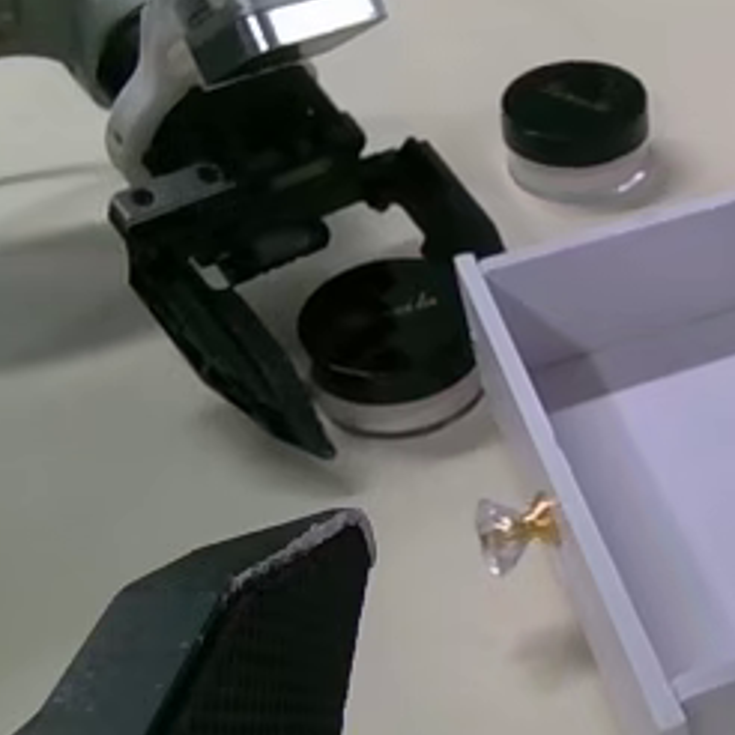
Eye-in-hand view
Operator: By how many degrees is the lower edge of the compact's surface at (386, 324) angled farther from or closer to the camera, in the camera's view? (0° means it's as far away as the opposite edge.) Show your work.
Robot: Normal (right, down, forward): [-0.24, -0.69, -0.68]
Result: closer by 48 deg
